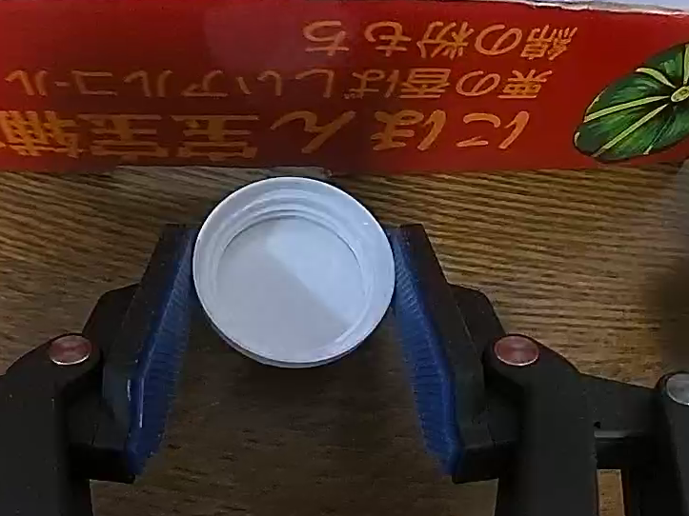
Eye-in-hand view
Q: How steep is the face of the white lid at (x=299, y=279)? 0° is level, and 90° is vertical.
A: 3 deg
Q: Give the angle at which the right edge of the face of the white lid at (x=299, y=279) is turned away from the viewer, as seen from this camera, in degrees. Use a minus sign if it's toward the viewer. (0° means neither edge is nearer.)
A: 5
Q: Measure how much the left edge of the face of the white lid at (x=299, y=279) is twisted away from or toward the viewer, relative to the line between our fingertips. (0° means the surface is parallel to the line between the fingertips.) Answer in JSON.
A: {"direction": "toward", "degrees": 3}
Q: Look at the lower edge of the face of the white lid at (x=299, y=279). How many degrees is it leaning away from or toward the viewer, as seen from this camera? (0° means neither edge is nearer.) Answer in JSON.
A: {"direction": "toward", "degrees": 18}
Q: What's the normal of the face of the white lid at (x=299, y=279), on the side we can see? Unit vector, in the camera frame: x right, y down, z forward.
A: [0.14, -0.34, -0.93]
